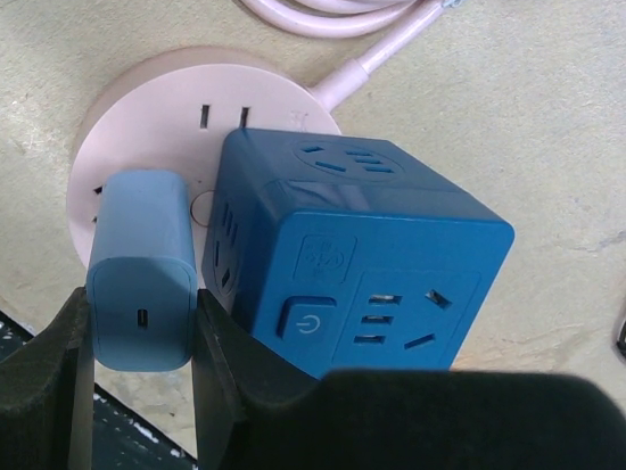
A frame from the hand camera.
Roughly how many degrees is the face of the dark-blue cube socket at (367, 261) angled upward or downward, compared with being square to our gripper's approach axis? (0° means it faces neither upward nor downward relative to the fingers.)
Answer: up by 20 deg
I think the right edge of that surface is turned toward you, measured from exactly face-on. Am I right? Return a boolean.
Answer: false
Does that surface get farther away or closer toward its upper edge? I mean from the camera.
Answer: closer
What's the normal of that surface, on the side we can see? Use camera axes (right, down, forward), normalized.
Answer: x=0.34, y=0.48, z=-0.81
